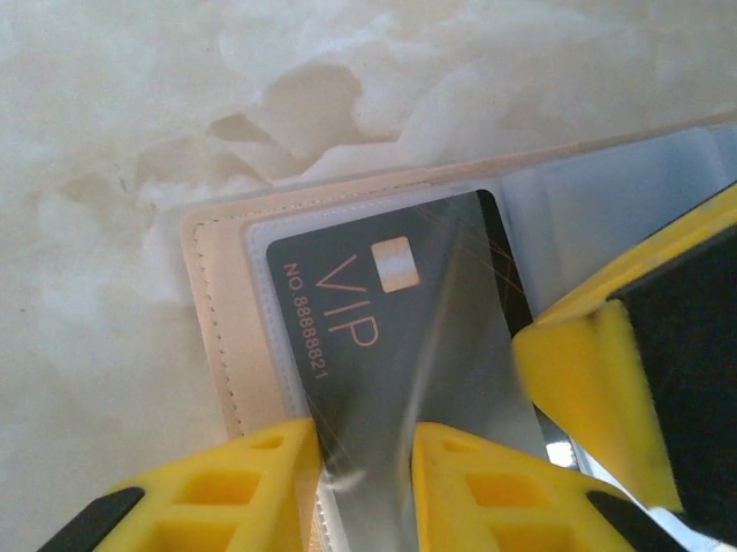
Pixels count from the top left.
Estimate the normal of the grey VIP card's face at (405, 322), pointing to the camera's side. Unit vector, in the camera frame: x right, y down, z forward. [0.13, -0.24, -0.96]
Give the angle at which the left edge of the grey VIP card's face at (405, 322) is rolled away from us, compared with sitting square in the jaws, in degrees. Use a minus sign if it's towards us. -7
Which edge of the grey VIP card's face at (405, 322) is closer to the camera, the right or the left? left
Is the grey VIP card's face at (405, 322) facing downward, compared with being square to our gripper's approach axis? no
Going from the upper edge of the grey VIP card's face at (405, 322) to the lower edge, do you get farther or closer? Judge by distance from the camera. closer
